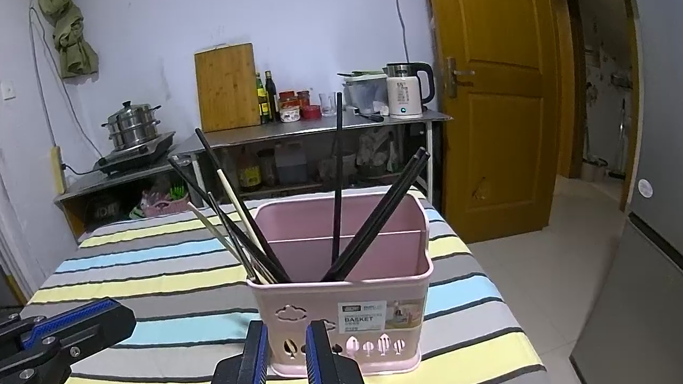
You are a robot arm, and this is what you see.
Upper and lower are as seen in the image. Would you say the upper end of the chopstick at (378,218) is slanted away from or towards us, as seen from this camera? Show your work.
Ends: upper (426,150); lower (328,285)
Axis, lower to upper (right, down, forward): x=0.49, y=-0.78, z=-0.40
Result: Towards us.
